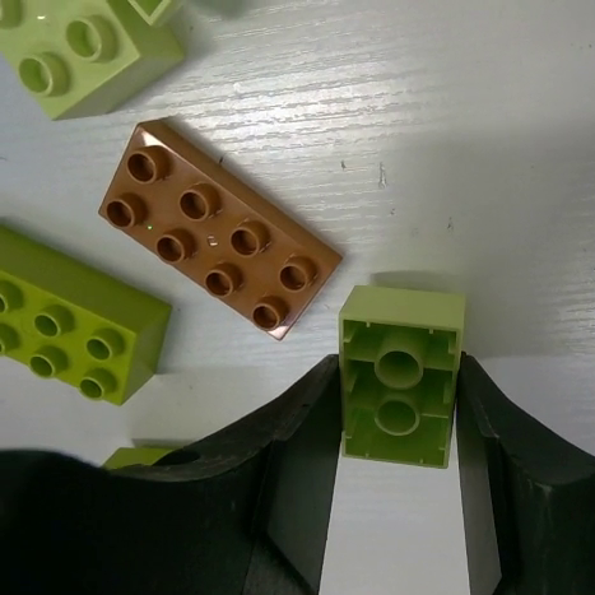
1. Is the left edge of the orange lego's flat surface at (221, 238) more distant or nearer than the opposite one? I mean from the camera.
more distant
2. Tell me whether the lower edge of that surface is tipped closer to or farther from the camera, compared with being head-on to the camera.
farther
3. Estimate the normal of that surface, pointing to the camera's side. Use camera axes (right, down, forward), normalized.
[-0.33, 0.42, -0.84]
